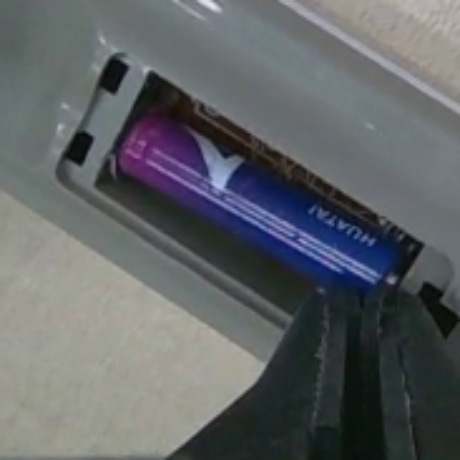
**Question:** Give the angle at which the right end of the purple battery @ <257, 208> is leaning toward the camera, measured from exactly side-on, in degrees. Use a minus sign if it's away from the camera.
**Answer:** 8

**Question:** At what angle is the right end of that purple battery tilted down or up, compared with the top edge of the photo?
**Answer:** down by 28°

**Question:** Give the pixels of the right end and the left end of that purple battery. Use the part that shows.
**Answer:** <390, 278> and <123, 136>

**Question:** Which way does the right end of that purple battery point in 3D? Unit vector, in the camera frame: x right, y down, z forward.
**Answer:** [0.87, 0.47, -0.15]

